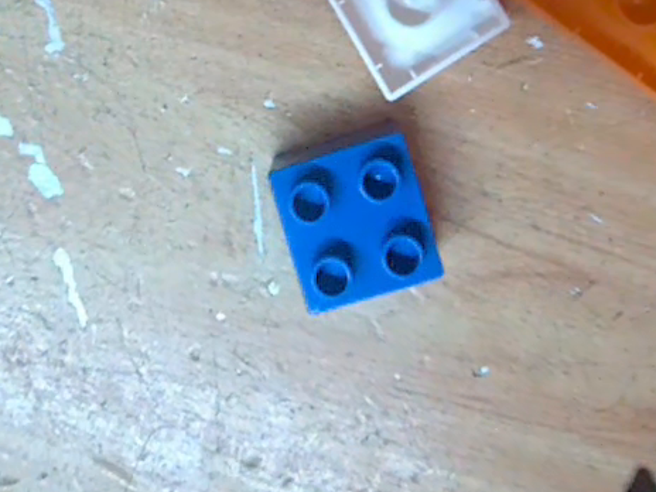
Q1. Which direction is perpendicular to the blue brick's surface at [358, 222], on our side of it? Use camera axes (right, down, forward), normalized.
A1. (0.00, 0.23, -0.97)

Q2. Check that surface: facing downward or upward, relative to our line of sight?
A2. downward

